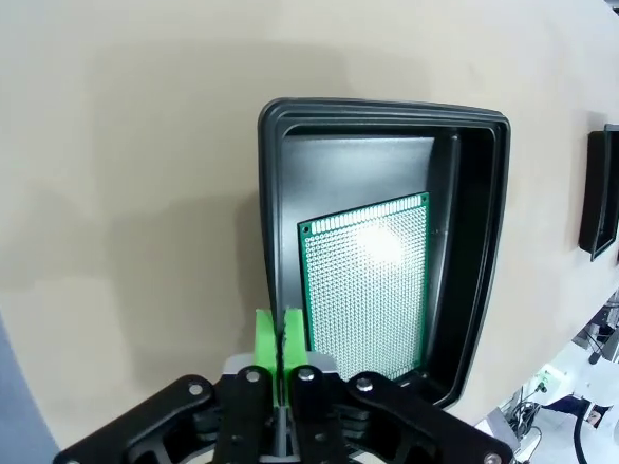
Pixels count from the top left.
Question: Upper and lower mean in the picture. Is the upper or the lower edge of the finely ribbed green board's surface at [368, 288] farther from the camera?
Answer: The lower edge

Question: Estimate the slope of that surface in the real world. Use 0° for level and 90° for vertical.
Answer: 2 deg

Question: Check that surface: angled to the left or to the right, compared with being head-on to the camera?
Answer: To the right

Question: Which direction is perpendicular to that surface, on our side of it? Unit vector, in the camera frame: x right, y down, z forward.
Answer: x=0.46, y=0.25, z=-0.85

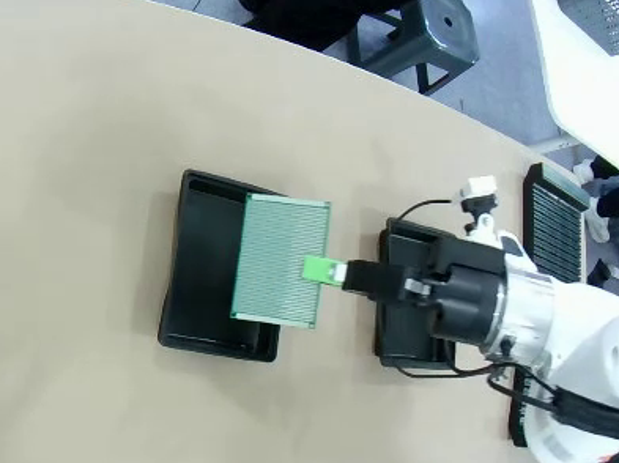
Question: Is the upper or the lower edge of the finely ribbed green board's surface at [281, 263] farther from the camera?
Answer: The upper edge

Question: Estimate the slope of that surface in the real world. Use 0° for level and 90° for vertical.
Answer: 54 deg

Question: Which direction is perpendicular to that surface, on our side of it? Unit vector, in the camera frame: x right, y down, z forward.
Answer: x=-0.34, y=-0.18, z=-0.92

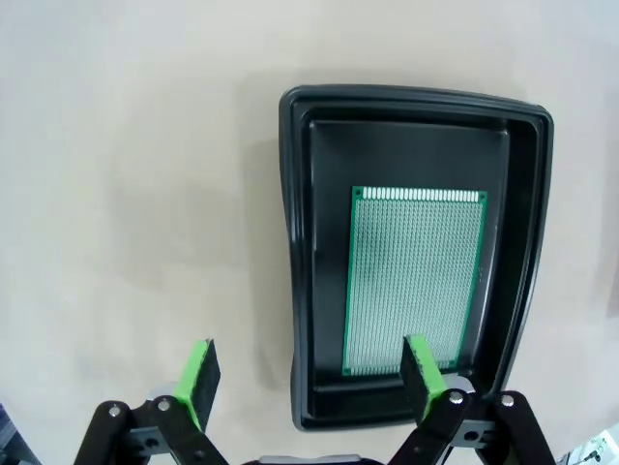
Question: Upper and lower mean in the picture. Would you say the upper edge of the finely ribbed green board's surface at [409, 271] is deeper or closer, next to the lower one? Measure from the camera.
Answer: Closer

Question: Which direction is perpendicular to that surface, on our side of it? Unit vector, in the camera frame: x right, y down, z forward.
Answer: x=0.04, y=0.26, z=-0.97

